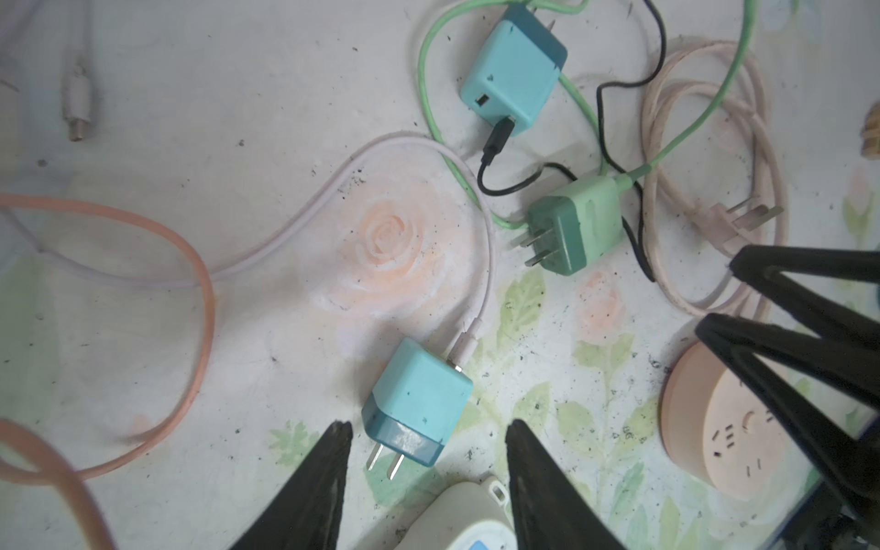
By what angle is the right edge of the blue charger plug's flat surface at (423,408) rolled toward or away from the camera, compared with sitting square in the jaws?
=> 17° away from the camera
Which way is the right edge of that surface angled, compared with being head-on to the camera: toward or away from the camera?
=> Away from the camera
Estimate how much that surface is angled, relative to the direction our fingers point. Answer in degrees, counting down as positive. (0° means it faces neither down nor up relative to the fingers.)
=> -24
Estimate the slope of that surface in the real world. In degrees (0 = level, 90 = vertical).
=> 1°
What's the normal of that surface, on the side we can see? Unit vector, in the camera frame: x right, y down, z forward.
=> (0.34, 0.07, -0.94)
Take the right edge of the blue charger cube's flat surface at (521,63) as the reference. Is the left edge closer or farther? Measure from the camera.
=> Closer
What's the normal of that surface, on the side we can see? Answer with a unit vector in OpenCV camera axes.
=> (0.29, 0.10, -0.95)
